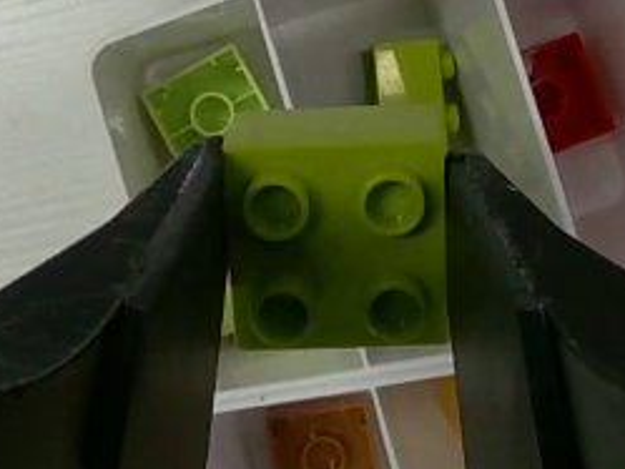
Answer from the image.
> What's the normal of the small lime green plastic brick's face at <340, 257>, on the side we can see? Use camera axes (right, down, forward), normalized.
[-0.05, 0.38, -0.92]
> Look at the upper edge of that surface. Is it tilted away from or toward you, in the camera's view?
Toward.
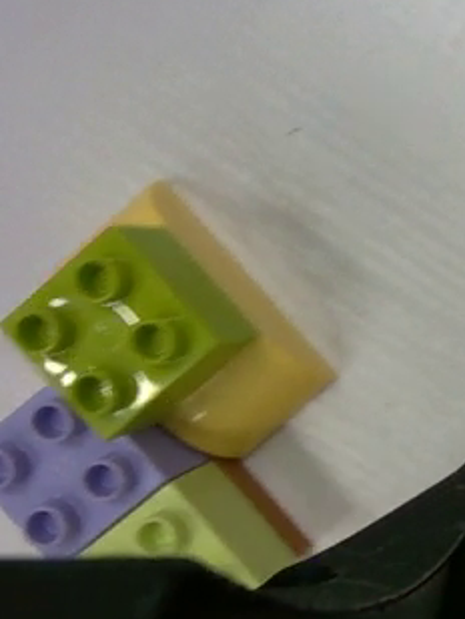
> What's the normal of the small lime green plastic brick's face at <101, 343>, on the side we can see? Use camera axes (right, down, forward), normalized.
[-0.43, 0.05, -0.90]
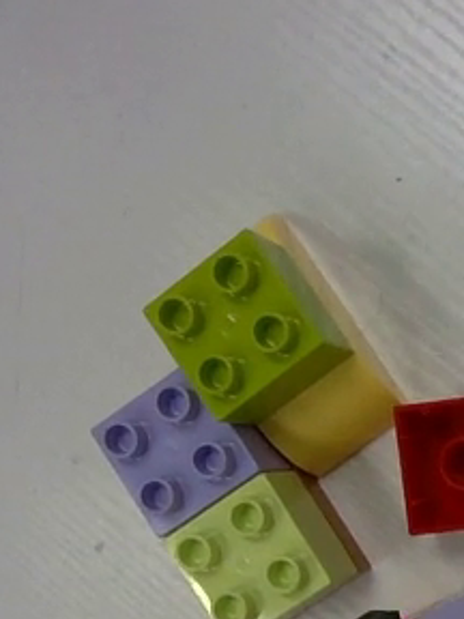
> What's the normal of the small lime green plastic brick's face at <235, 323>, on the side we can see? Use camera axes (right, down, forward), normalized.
[-0.46, -0.14, -0.88]
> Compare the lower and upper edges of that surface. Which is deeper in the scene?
Upper.
